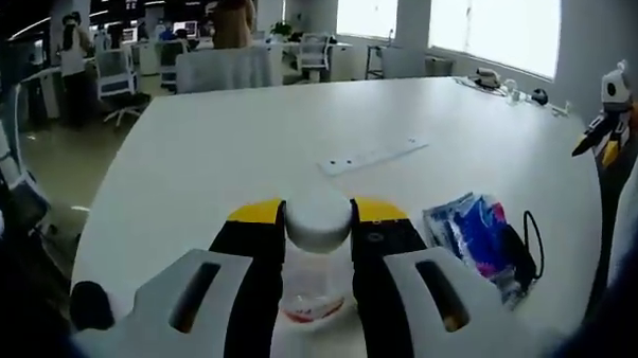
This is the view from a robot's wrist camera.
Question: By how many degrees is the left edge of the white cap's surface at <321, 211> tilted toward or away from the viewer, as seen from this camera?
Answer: Toward the viewer by 2 degrees.

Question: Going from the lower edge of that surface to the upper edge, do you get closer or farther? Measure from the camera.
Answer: Farther.

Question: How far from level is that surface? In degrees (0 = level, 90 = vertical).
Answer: 13 degrees.

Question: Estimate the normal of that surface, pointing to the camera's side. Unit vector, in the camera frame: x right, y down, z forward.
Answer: x=0.02, y=-0.62, z=-0.78

